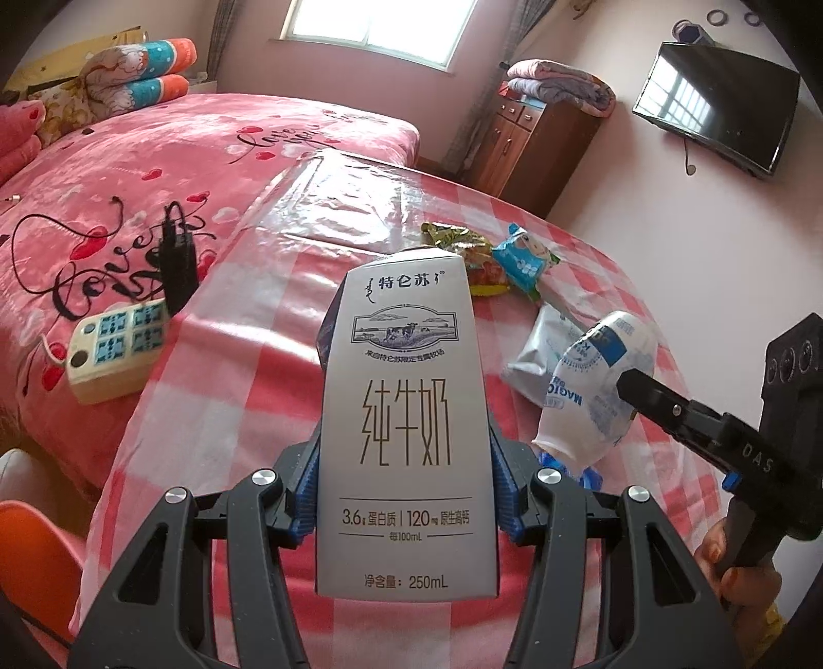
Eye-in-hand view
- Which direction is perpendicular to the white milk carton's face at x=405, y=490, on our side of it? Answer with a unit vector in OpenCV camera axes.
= (-0.01, -0.44, -0.90)
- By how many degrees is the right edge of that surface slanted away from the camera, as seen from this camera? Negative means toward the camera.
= -1
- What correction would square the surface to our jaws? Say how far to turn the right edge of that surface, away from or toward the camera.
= Turn it away from the camera by 2 degrees.
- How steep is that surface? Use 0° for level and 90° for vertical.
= 24 degrees.
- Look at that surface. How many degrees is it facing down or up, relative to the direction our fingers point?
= Up by 41 degrees.
